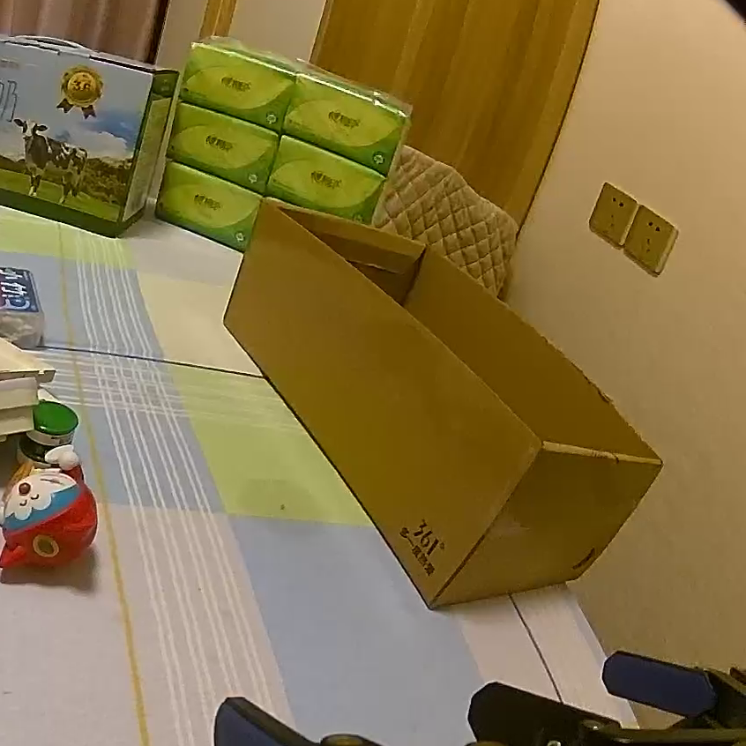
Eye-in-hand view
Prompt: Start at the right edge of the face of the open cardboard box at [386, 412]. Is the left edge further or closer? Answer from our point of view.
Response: Further

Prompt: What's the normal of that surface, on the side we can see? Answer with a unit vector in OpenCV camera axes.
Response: x=-0.73, y=-0.05, z=-0.68

